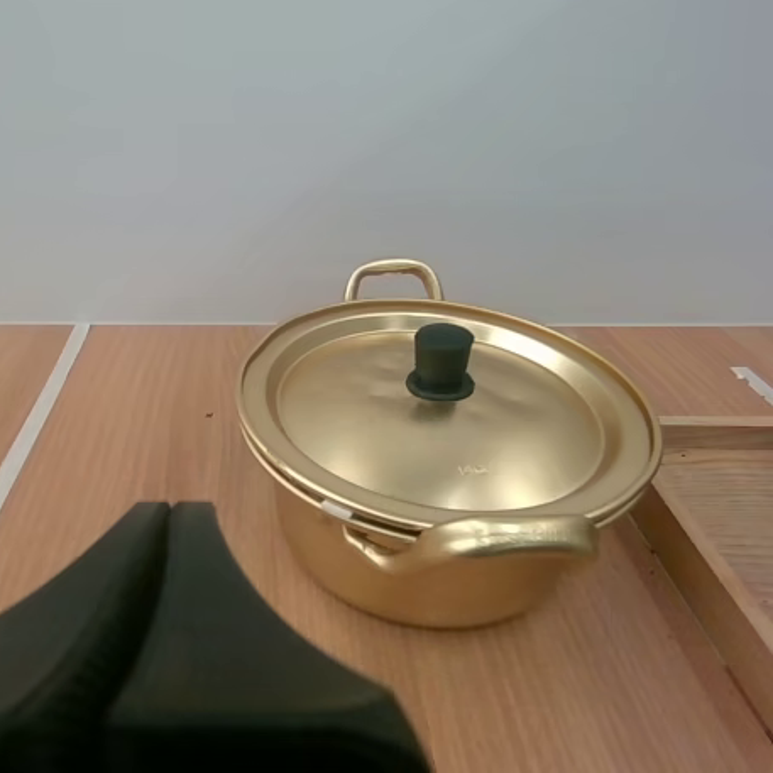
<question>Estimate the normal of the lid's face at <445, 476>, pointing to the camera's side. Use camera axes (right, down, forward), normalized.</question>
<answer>(0.10, -0.84, -0.54)</answer>
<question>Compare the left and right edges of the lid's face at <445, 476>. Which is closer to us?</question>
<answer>Left.</answer>
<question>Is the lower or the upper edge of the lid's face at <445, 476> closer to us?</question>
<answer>Lower.</answer>
